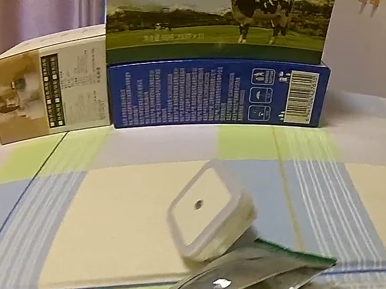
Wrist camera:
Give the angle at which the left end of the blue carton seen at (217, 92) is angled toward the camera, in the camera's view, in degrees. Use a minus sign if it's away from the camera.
-1

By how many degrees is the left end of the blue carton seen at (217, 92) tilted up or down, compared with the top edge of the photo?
2 degrees down

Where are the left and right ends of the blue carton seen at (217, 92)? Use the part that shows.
(107, 103) and (327, 94)

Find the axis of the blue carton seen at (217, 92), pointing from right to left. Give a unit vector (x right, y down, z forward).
(-1.00, 0.04, 0.08)

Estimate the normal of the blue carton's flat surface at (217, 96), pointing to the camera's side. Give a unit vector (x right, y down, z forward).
(-0.05, 0.41, -0.91)

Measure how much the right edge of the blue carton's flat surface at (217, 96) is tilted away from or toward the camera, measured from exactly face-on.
0 degrees

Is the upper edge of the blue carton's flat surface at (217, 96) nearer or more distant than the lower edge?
nearer

